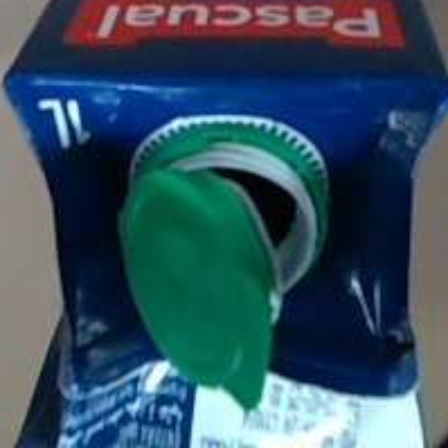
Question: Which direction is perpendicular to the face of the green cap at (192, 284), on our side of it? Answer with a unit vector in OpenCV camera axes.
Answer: [-0.61, 0.36, -0.71]

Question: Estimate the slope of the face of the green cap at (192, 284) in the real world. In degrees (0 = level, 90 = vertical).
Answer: 36 degrees.

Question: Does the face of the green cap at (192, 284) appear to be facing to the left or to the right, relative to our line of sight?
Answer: Left.

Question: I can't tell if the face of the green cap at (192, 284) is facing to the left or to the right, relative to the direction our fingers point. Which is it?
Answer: Left.

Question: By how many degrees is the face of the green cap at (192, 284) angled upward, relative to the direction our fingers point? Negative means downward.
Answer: -1

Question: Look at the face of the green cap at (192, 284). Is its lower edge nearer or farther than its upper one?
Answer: Farther.

